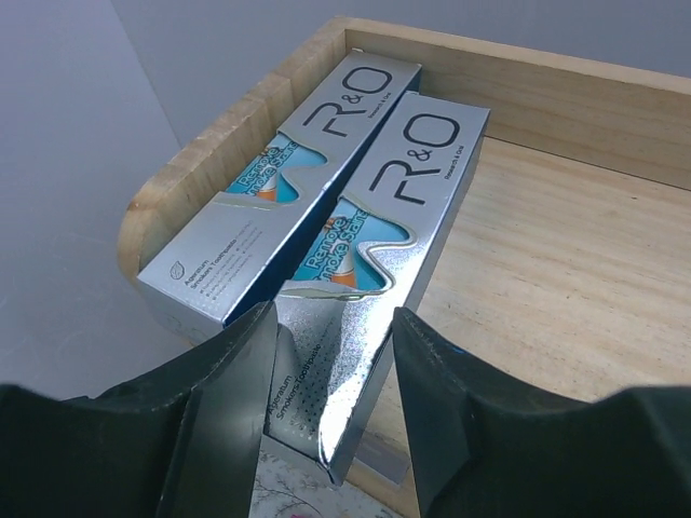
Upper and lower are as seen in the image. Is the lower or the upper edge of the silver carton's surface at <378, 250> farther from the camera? upper
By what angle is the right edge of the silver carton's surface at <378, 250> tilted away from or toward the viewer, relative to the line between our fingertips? 4 degrees toward
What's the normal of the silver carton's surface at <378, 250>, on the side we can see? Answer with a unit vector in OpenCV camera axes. x=-0.06, y=-0.59, z=-0.80
